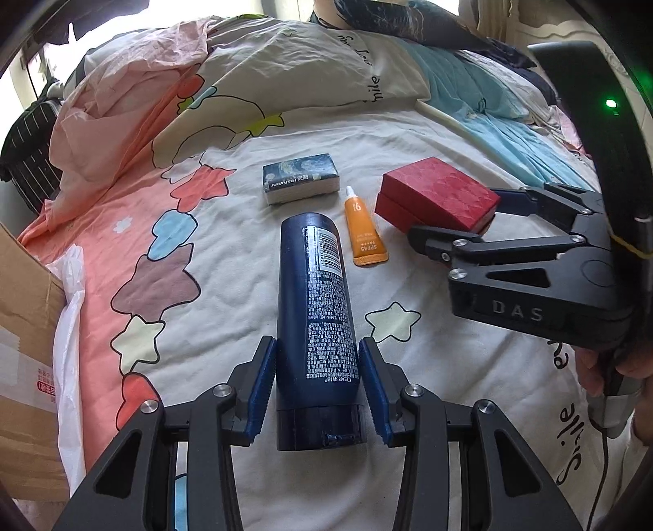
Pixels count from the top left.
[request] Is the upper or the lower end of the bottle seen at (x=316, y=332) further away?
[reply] upper
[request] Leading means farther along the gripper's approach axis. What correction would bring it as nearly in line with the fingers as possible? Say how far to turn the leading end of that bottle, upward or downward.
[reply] turn it 42 deg down
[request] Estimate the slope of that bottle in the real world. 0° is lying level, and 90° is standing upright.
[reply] 1 deg
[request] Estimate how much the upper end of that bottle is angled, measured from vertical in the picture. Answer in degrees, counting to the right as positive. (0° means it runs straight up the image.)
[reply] -1
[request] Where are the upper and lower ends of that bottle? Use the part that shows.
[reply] (x=313, y=212) and (x=318, y=451)
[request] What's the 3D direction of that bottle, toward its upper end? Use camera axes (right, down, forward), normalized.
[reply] x=-0.04, y=-0.81, z=0.59
